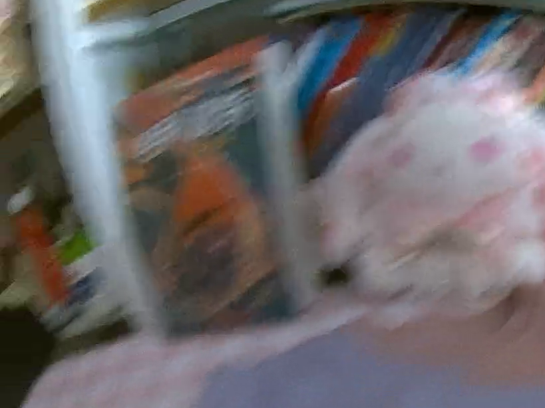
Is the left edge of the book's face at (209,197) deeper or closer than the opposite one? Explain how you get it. Normal (right, down, forward): (-0.48, 0.14, -0.86)
Result: deeper
